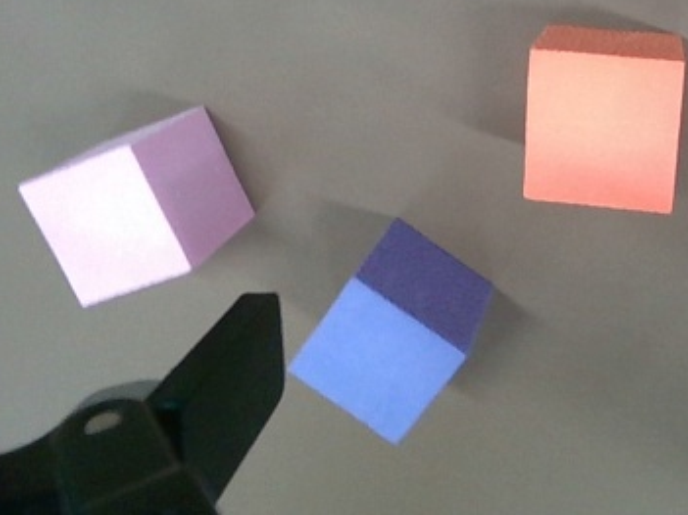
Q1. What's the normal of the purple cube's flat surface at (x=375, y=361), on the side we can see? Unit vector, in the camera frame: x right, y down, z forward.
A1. x=-0.34, y=0.44, z=-0.83

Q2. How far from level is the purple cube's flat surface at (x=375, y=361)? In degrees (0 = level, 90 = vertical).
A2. 1 degree

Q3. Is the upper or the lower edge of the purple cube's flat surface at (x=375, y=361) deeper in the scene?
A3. lower

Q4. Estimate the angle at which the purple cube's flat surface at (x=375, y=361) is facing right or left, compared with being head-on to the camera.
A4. left by 21 degrees

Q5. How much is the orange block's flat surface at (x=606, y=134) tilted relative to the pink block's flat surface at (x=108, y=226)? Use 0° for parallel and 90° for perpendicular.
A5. 1 degree

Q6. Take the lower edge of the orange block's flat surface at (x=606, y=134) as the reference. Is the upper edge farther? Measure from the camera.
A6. no

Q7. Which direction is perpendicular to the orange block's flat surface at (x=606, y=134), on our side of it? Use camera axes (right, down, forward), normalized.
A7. x=-0.34, y=0.43, z=-0.84

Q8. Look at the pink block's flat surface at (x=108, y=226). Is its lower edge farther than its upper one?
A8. yes

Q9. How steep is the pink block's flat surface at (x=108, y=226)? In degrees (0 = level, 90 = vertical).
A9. 0 degrees

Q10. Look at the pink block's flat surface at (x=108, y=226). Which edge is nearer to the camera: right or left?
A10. right

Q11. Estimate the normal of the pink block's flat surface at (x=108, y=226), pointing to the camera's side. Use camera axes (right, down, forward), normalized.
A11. x=-0.33, y=0.46, z=-0.83

